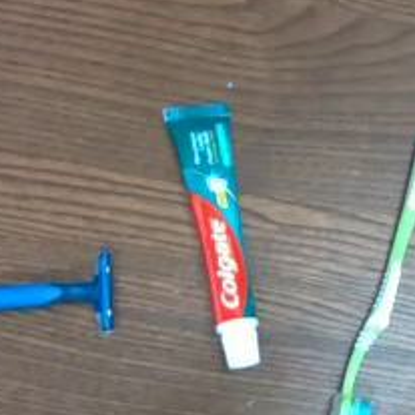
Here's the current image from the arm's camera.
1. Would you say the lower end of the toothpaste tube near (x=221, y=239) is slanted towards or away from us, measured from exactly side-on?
Towards us.
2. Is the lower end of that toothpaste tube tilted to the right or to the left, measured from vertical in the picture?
To the right.
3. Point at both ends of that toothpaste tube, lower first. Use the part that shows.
(x=245, y=367) and (x=196, y=105)
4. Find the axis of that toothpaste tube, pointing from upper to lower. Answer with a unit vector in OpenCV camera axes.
(0.15, 0.91, -0.38)
